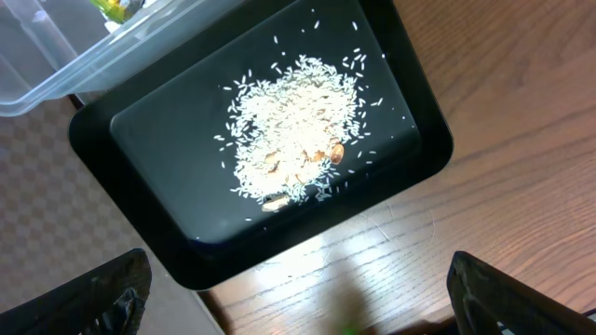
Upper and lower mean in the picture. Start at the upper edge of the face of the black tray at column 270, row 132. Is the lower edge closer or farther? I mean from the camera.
farther
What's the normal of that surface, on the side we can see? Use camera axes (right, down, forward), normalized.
[0.00, 0.27, -0.96]
